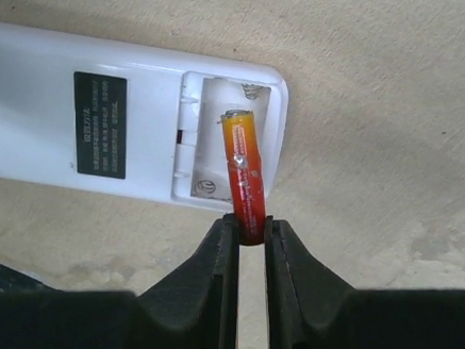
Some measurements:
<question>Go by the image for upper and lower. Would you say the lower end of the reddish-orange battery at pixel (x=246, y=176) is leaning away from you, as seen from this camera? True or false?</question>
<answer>true</answer>
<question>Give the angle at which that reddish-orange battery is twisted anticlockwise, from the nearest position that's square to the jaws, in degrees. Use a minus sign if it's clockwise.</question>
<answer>10</answer>
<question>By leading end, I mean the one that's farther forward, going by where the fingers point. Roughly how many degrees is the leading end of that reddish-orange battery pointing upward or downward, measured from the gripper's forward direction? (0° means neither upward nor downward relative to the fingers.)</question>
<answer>up by 50 degrees</answer>
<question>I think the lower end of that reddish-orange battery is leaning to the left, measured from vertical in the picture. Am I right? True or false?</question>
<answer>false</answer>
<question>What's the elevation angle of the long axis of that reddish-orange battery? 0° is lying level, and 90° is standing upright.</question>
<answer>18 degrees</answer>
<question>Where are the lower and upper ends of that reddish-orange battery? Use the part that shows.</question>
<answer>(x=255, y=244) and (x=236, y=110)</answer>
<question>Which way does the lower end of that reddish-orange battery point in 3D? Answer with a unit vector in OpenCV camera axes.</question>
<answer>(0.15, 0.98, 0.17)</answer>
